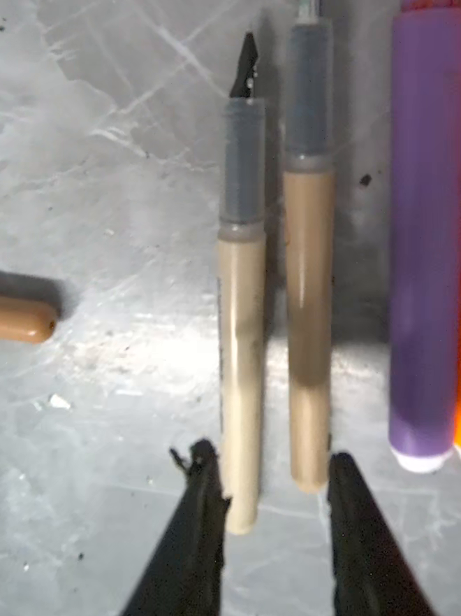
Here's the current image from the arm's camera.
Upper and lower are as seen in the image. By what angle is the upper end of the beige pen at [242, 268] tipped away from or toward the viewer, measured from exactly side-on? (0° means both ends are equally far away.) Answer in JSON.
{"direction": "toward", "degrees": 24}

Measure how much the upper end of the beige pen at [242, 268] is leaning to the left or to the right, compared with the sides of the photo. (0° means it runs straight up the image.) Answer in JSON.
{"direction": "none", "degrees": 0}

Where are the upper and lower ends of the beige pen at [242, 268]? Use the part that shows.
[243, 32] and [241, 533]

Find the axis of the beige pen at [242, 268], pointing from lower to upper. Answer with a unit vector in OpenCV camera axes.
x=-0.01, y=-0.91, z=-0.40

